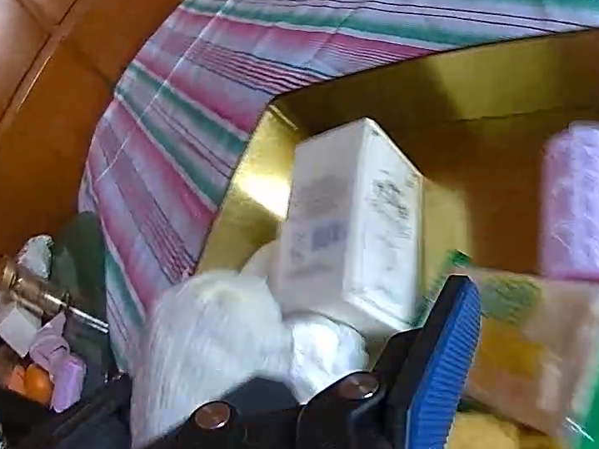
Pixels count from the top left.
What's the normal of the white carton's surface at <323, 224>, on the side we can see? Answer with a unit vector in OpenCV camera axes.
(-0.69, -0.44, -0.57)

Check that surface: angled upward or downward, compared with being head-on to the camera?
up

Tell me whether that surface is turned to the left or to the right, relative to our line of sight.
left

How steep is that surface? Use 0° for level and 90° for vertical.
2°

